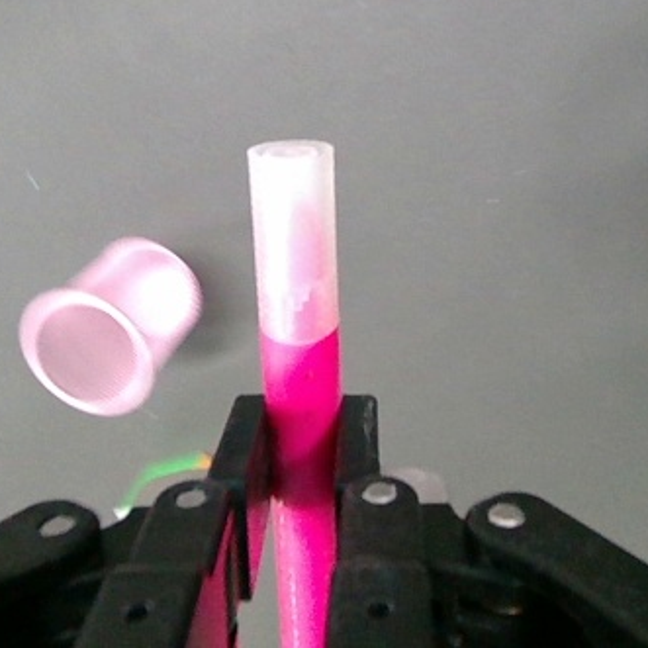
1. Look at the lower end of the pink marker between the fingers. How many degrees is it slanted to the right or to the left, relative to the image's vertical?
to the right by 2 degrees
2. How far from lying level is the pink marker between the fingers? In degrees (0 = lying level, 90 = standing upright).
9 degrees
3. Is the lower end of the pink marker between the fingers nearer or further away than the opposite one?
further away
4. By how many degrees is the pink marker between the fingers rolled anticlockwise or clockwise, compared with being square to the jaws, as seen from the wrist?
0 degrees
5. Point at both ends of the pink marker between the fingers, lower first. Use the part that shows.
[312, 647] and [293, 141]
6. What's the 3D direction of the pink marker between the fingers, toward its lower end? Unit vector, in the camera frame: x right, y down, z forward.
[0.03, 0.94, 0.35]
